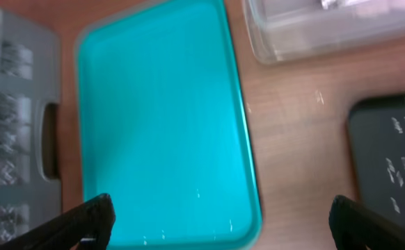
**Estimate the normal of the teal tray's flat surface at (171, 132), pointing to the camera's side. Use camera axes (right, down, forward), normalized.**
x=-0.37, y=-0.12, z=-0.92

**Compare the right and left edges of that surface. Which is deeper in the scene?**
The left edge

